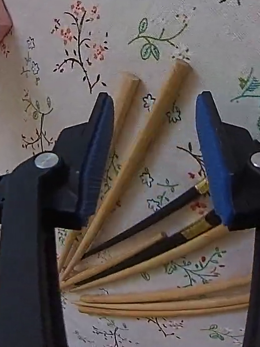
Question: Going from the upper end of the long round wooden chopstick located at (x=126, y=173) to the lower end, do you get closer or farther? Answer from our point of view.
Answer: farther

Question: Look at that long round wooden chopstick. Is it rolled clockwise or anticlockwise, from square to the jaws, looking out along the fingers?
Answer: clockwise

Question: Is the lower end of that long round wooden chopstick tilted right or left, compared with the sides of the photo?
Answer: left

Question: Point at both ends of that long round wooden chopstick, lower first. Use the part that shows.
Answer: (x=62, y=279) and (x=186, y=61)

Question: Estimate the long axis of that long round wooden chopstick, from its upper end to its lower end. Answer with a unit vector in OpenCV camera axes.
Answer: (-0.37, 0.67, 0.64)

